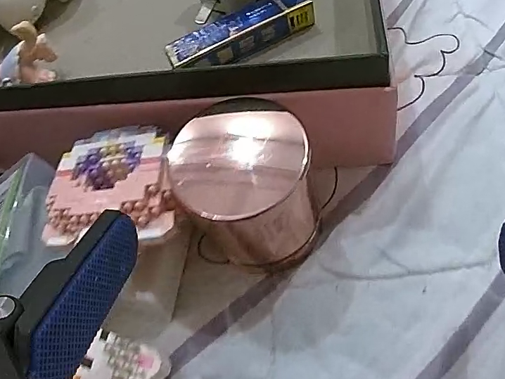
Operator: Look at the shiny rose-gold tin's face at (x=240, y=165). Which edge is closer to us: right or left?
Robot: Right
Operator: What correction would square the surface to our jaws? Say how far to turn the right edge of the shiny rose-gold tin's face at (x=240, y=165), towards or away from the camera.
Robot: Turn it away from the camera by 3 degrees
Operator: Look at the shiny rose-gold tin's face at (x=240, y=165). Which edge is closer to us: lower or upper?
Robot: Lower
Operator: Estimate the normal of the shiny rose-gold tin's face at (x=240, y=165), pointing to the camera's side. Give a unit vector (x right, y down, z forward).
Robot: x=-0.16, y=-0.45, z=-0.88
